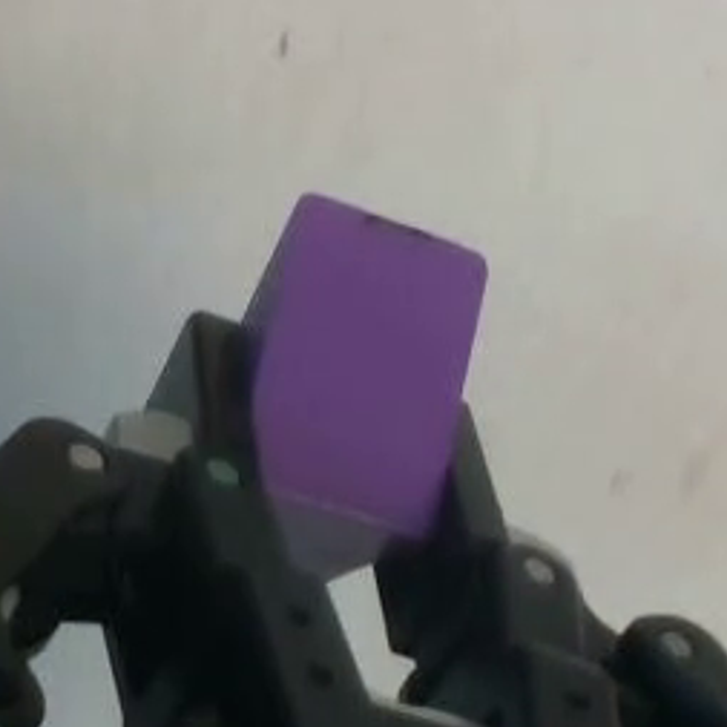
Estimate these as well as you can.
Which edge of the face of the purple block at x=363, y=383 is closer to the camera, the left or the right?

the left edge

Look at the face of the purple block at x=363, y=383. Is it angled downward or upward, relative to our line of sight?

upward

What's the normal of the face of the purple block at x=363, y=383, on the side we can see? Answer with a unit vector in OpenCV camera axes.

x=0.30, y=-0.43, z=-0.85

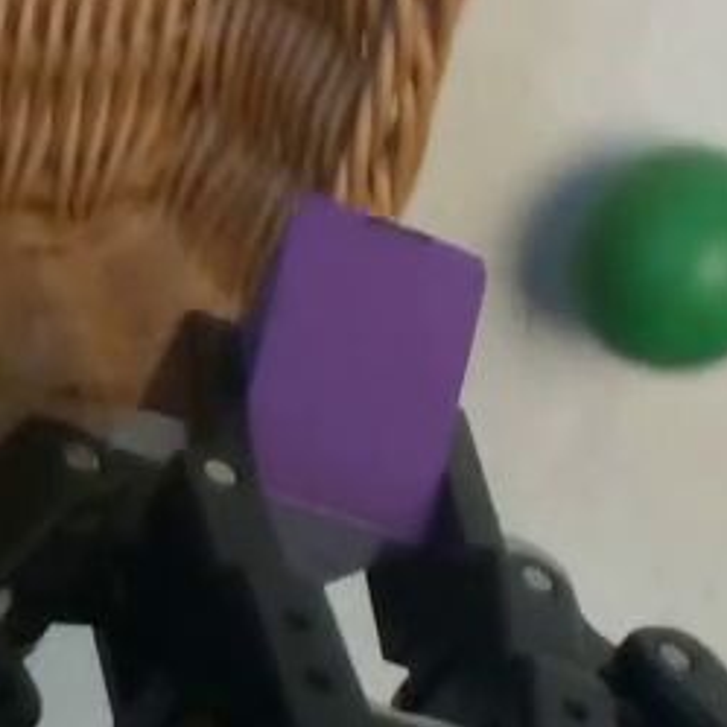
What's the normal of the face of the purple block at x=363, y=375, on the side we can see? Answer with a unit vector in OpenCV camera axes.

x=0.30, y=-0.34, z=-0.89

